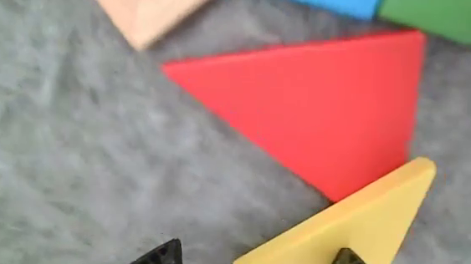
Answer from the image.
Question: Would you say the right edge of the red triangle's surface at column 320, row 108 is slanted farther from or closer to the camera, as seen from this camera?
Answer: Farther

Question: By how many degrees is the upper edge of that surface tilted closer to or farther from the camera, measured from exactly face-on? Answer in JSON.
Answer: {"direction": "closer", "degrees": 16}

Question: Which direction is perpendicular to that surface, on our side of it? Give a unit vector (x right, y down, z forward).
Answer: x=0.12, y=0.31, z=-0.94

